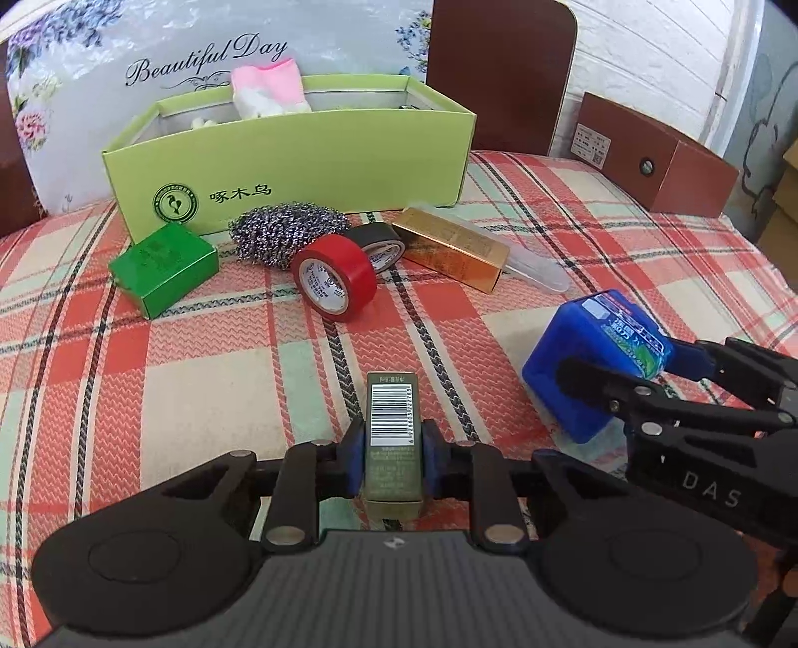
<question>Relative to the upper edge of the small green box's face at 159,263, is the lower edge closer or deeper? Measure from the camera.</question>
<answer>closer</answer>
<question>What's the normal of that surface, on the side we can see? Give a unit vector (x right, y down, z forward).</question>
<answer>[0.13, -0.65, -0.75]</answer>
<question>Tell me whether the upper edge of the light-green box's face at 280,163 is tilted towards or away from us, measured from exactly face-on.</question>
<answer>towards</answer>
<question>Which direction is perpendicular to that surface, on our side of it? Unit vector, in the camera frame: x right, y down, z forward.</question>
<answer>[0.29, 0.75, -0.59]</answer>
